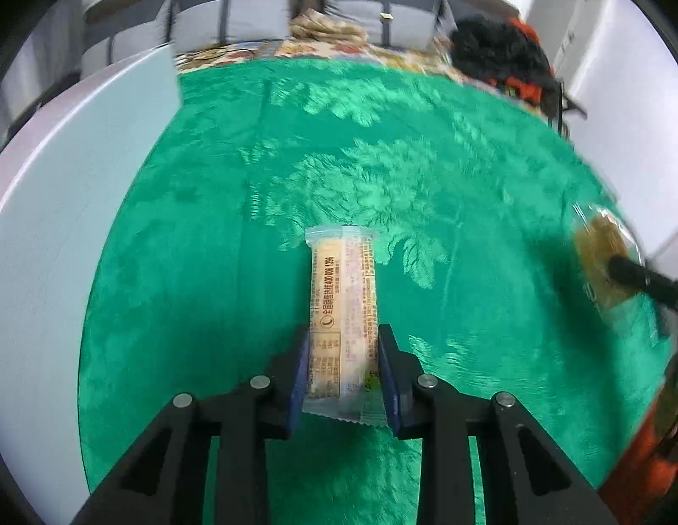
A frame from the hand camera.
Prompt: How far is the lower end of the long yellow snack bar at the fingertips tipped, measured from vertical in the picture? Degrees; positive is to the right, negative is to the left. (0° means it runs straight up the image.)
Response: -3

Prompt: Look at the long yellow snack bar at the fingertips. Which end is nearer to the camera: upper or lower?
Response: The lower end

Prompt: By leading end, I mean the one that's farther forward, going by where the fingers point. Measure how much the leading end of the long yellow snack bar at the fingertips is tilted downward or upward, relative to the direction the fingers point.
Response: Upward by 43 degrees

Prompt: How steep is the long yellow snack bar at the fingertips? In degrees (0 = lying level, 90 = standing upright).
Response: 1 degree

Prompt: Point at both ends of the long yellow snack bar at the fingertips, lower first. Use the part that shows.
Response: x=337, y=425 and x=346, y=225

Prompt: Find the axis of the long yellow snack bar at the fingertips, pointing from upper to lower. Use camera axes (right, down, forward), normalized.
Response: [-0.05, 0.84, -0.54]

